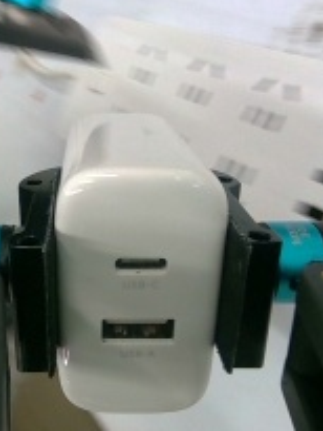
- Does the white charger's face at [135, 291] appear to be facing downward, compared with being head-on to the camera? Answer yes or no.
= yes
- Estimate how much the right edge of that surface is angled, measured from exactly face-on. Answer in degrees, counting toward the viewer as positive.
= -6
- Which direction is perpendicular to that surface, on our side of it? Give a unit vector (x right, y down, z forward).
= (0.15, 0.38, -0.91)
